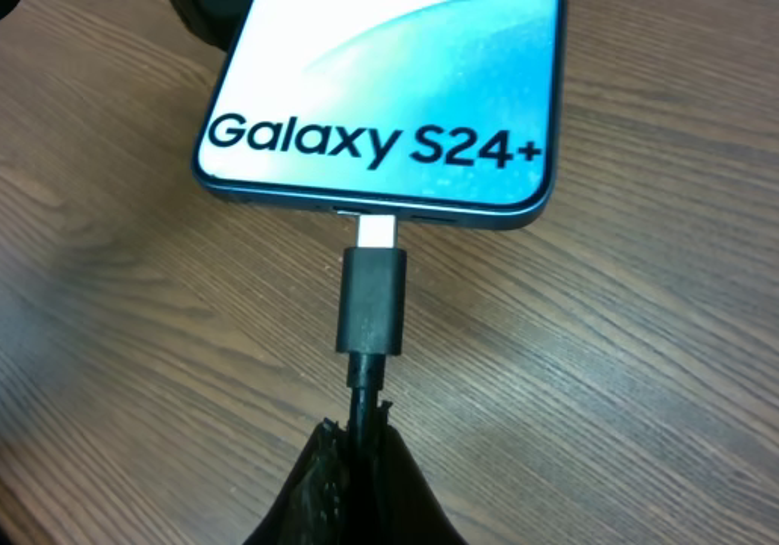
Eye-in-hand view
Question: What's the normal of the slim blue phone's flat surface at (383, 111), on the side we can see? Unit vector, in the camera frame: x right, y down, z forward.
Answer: (-0.09, -0.30, -0.95)

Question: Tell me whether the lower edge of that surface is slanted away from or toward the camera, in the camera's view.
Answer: Toward the camera.

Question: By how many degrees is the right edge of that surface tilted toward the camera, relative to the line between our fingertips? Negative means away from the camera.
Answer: 7

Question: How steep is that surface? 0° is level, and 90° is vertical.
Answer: 6°.

